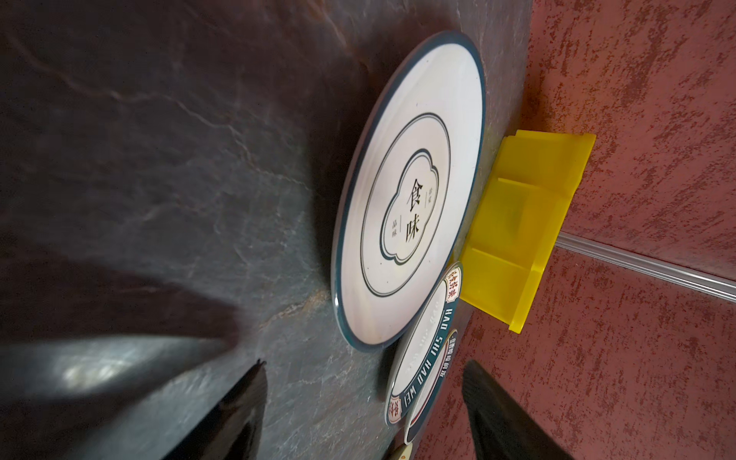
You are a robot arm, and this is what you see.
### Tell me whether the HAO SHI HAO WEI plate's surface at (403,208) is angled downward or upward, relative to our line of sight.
downward

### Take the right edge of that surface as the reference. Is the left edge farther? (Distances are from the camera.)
no

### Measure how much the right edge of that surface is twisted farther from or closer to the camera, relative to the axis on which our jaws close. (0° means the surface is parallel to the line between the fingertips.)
farther from the camera by 52 degrees

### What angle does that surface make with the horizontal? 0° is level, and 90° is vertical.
0 degrees

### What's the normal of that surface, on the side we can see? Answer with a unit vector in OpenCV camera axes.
x=0.80, y=0.32, z=-0.51

